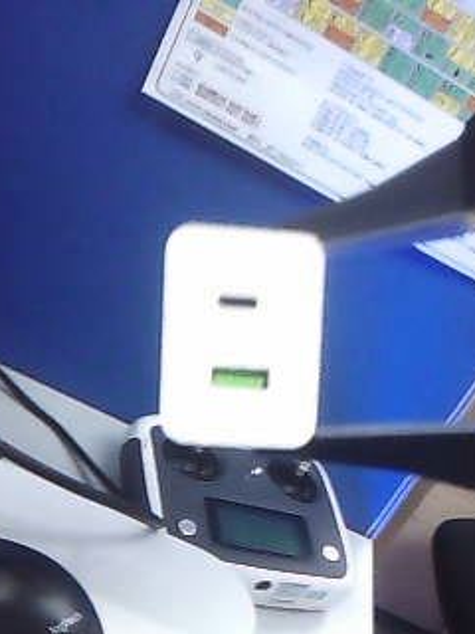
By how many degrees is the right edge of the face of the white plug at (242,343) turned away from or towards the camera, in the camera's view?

away by 3 degrees

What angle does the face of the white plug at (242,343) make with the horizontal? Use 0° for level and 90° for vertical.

60 degrees

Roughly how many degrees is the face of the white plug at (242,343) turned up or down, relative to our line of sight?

up by 6 degrees

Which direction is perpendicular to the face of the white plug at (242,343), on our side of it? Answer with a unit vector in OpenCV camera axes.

x=0.04, y=-0.12, z=-0.99

